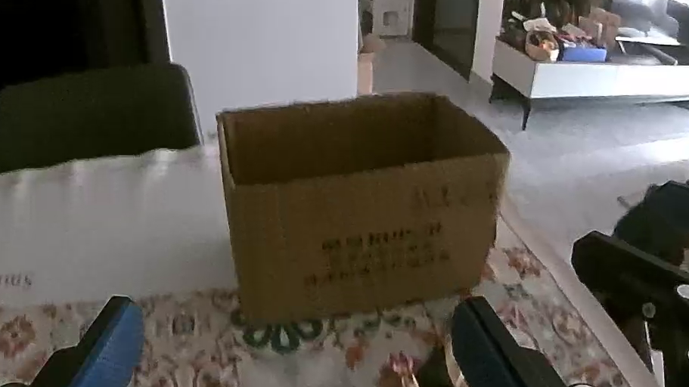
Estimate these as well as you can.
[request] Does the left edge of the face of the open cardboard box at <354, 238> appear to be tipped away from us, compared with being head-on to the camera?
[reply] No.
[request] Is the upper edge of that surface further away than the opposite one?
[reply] No.
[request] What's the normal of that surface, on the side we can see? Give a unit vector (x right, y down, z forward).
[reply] [0.26, 0.54, -0.80]
